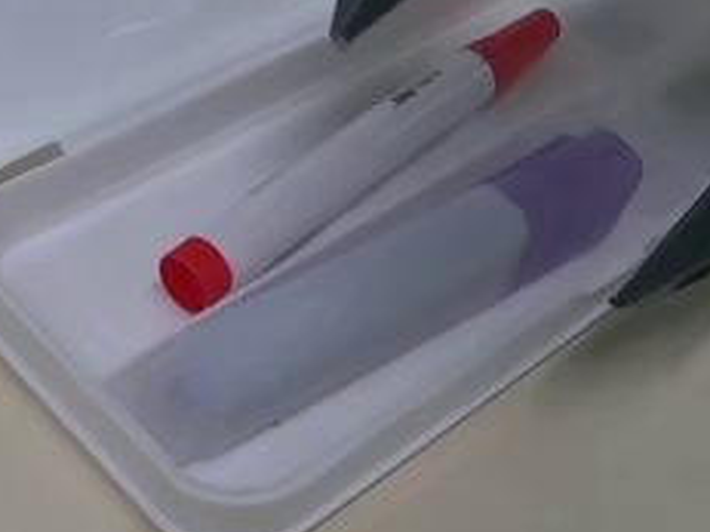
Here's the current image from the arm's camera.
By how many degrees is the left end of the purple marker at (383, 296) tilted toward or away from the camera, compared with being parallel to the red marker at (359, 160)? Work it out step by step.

Ends: left (139, 426); right (638, 160)
Axis, right to left (right, down, forward): [-0.83, 0.43, -0.34]
Other ends: left (170, 295); right (557, 18)
Other axis, right to left: [-0.65, 0.51, -0.57]
Result: 14° away

